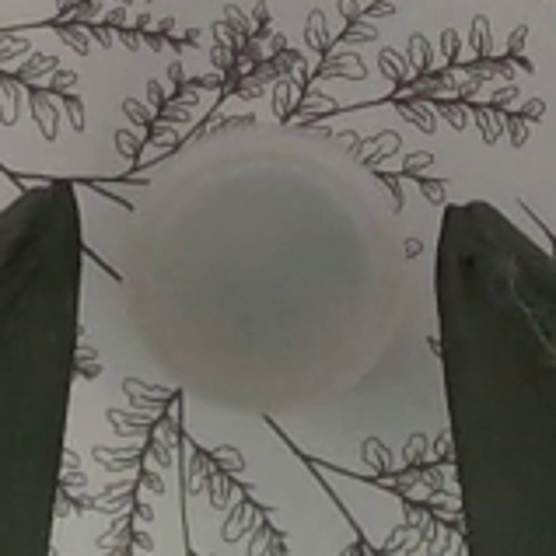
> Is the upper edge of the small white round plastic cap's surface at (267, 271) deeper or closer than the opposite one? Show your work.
Normal (right, down, forward): x=-0.01, y=0.17, z=-0.99
Result: closer
